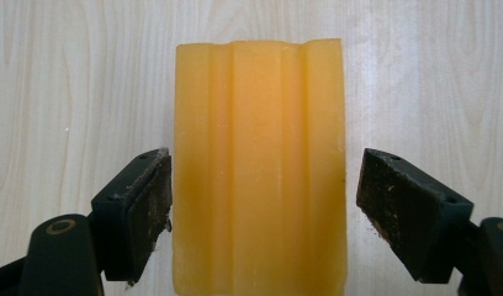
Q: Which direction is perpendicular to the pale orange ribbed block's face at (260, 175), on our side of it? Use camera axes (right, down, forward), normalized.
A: [-0.02, -0.07, -1.00]
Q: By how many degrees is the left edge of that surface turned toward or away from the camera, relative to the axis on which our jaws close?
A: Away by 3°.
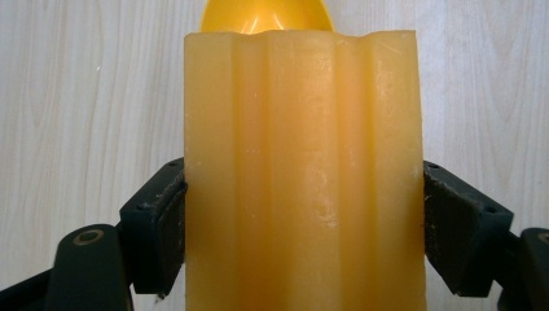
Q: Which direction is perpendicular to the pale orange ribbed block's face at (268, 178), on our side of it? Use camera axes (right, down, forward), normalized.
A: [-0.13, 0.02, -0.99]
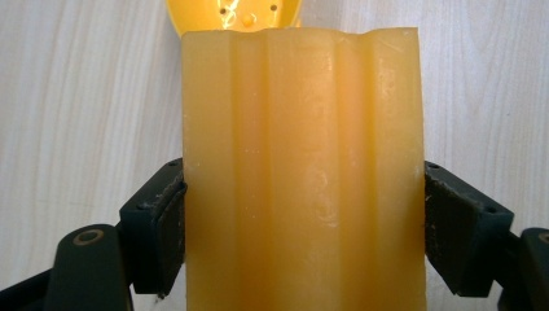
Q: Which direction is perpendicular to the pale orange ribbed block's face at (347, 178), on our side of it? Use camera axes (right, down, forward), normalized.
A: [0.11, 0.01, -0.99]
